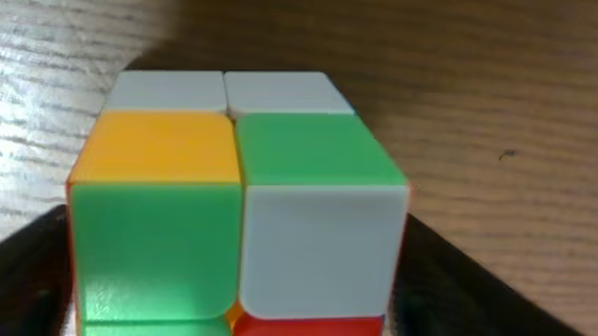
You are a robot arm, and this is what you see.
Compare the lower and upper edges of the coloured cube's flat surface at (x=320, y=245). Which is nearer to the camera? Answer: the upper edge
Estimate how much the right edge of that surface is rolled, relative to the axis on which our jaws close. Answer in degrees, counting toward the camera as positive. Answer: -4
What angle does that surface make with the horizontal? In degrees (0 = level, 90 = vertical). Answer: 1 degree
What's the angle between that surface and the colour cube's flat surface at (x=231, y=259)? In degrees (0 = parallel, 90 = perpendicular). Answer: 0 degrees
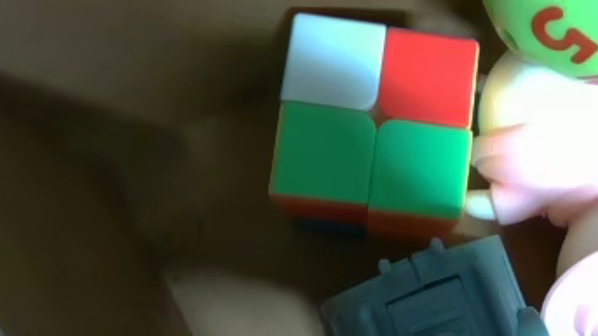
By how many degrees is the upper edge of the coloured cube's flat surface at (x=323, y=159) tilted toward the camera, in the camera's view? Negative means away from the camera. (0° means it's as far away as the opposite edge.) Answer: -13
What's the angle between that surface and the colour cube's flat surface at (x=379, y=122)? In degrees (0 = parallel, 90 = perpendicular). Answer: 2 degrees
